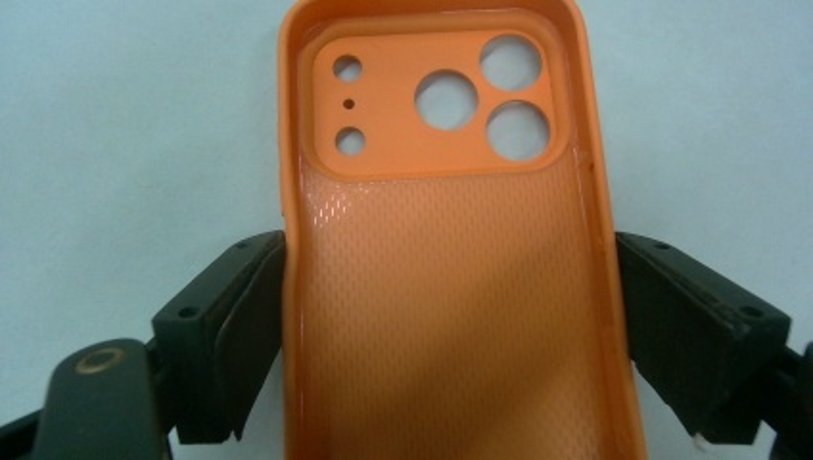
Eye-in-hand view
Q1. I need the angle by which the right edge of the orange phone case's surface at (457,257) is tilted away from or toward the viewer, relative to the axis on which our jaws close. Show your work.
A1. Normal (right, down, forward): (0.01, -0.16, -0.99)
Line between the fingertips: (1.00, 0.01, 0.00)
Result: 0 deg

